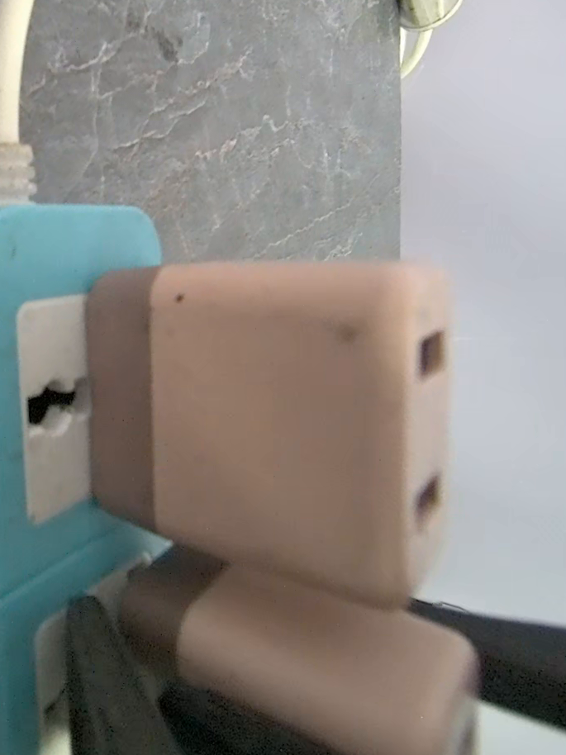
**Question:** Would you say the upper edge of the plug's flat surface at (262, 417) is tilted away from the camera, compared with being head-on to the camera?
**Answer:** nope

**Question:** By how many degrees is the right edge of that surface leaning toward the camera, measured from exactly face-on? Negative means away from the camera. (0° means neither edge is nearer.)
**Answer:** 22

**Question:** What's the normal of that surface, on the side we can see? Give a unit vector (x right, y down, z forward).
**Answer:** (-0.33, 0.18, -0.93)

